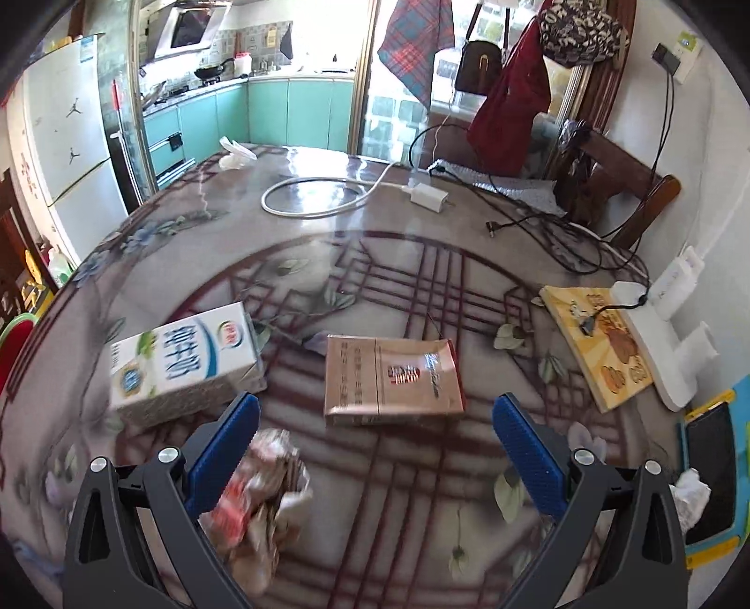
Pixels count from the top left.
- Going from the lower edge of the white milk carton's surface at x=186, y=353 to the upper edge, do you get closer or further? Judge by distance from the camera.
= Further.
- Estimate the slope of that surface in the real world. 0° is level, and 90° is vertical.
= 2°.
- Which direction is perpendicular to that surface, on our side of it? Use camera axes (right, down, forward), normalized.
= x=0.15, y=-0.64, z=-0.76
